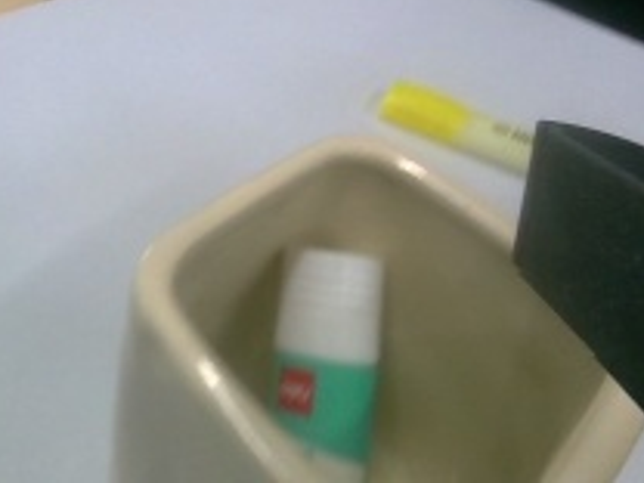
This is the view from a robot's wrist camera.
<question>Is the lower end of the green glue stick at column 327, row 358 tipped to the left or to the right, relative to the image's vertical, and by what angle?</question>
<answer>Right by 1°</answer>
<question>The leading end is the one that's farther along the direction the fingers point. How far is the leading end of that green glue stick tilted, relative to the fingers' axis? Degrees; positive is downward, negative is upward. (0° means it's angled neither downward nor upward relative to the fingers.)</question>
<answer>-58</answer>
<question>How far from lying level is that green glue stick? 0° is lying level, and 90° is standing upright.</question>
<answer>36°</answer>
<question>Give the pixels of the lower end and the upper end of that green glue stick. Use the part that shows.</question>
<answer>column 328, row 478 and column 326, row 250</answer>
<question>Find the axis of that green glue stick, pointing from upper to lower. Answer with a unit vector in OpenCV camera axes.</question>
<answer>x=-0.01, y=1.00, z=-0.08</answer>
